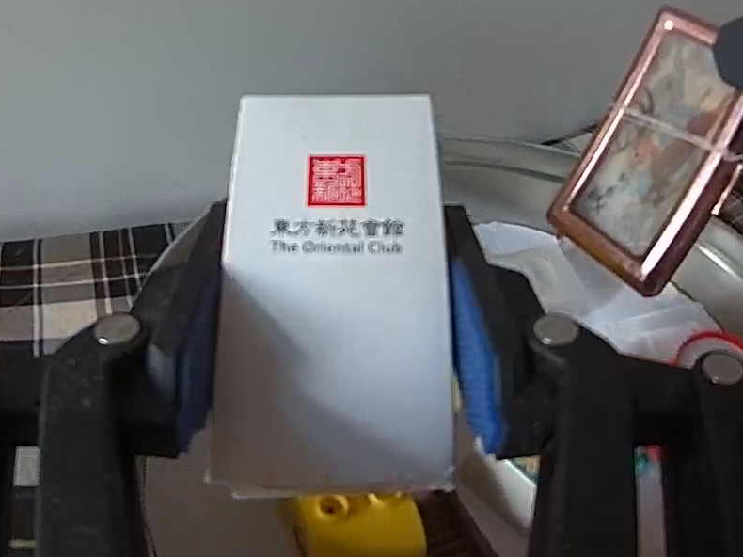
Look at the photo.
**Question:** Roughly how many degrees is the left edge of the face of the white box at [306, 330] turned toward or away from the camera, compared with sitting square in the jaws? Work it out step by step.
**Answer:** Normal (right, down, forward): [0.07, -0.22, -0.97]
Line between the fingertips: [1.00, -0.01, 0.08]
Result: 0°.

